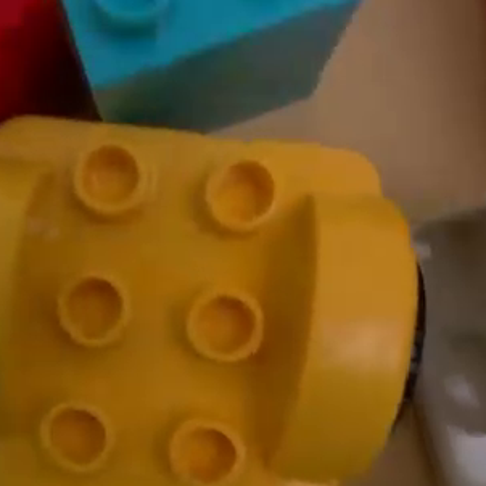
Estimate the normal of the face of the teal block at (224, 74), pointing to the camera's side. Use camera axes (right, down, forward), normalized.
[0.33, 0.93, -0.15]
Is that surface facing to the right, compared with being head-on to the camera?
yep
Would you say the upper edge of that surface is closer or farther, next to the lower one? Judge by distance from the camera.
closer
